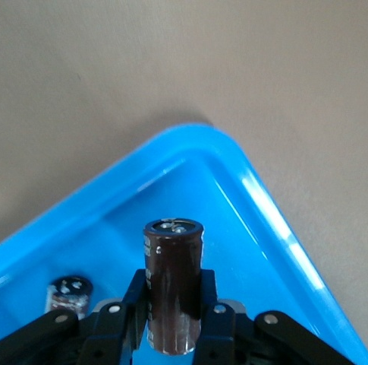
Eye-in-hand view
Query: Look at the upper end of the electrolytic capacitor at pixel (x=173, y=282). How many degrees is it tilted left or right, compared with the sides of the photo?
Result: Left by 2 degrees.
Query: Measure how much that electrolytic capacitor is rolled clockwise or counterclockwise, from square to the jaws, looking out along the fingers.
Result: 0 degrees.
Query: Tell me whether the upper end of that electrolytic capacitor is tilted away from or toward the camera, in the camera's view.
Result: Toward.
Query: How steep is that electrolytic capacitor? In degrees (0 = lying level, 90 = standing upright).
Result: 2 degrees.
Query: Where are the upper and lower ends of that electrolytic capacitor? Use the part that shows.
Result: (x=171, y=218) and (x=176, y=354)
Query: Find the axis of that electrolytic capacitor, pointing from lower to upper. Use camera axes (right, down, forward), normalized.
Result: (-0.03, -0.99, -0.16)
